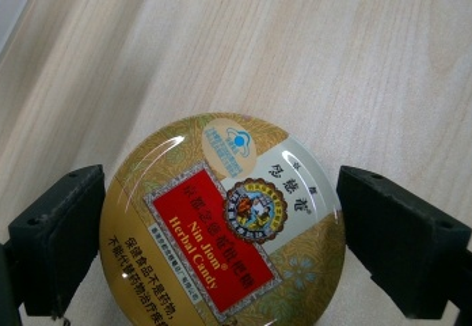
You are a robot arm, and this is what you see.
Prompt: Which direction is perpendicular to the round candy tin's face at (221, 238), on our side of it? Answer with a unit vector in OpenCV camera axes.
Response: (0.12, -0.13, -0.98)

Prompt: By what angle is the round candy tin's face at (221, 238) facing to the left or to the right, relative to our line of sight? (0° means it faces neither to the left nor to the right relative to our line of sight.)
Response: right by 4°

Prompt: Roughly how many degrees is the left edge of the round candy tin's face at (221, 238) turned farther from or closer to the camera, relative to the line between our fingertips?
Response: farther by 1°

